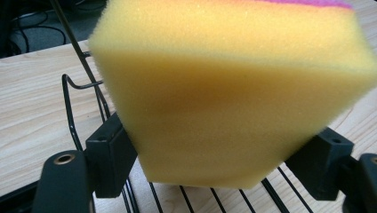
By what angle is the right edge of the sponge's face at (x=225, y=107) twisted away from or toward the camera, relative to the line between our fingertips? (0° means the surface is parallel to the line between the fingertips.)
4° toward the camera

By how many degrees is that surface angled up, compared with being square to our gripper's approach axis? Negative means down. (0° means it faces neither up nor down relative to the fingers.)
-35

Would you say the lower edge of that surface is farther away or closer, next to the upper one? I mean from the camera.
Farther away

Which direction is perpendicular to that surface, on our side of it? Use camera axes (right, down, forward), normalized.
(-0.08, 0.79, -0.60)

